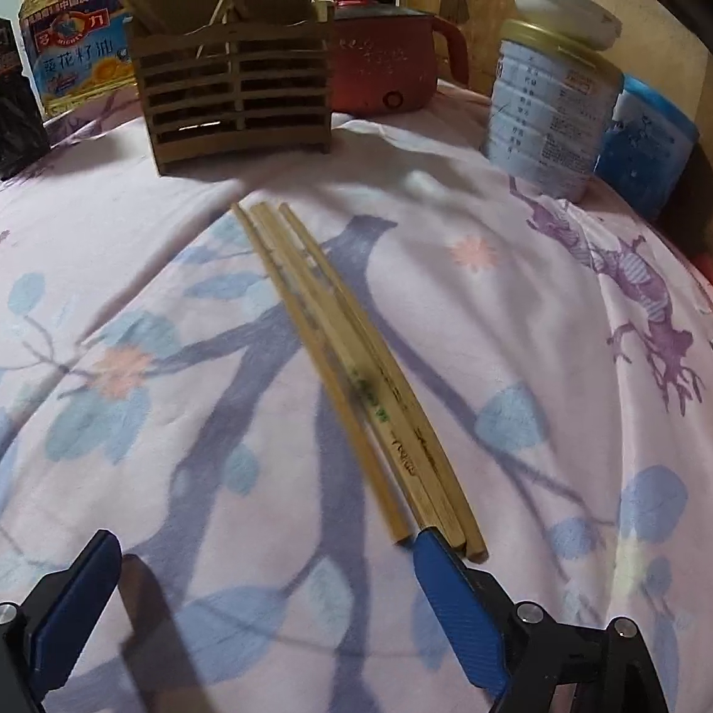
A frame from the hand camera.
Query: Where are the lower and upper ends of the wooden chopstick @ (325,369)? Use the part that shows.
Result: (404,540) and (234,204)
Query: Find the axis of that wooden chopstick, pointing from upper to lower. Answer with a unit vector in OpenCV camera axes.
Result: (0.42, 0.74, -0.53)
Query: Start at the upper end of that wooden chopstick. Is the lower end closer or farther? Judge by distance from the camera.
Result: Closer
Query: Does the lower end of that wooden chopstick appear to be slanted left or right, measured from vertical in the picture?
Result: Right
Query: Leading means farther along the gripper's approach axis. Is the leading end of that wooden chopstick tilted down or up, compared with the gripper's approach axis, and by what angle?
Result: 45° up
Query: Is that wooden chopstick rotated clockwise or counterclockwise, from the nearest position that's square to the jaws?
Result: Counterclockwise
